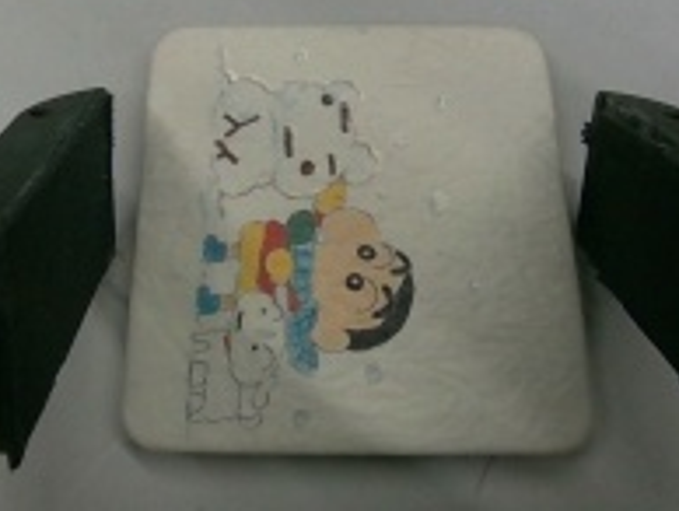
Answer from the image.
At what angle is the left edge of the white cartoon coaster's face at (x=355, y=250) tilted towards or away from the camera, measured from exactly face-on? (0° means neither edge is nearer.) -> Towards by 5°.
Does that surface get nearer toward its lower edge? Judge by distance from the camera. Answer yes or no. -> Yes.
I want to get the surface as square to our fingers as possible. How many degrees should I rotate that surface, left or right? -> Turn it right by 1°.
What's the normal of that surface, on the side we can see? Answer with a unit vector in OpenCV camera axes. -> [0.06, -0.16, -0.98]
